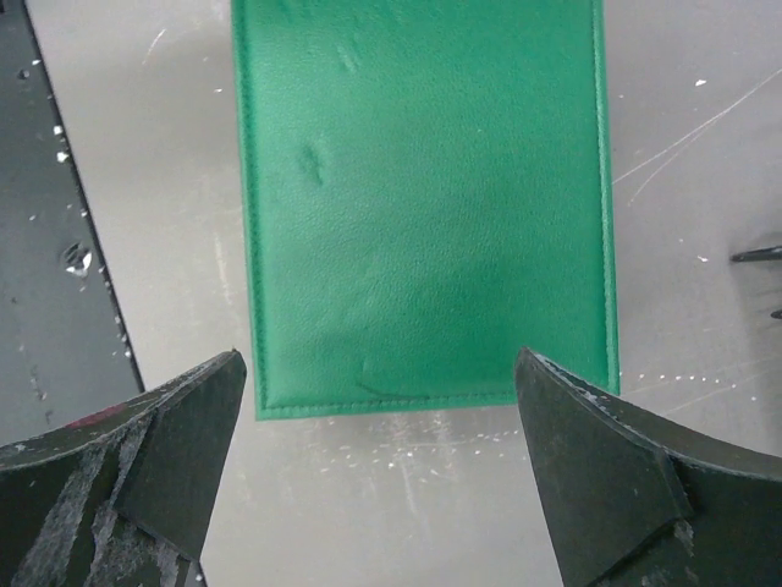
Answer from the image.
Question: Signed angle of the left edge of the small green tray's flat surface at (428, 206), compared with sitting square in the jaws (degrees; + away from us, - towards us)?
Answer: -1

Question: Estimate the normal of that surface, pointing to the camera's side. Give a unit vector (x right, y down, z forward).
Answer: (0.03, 0.05, -1.00)

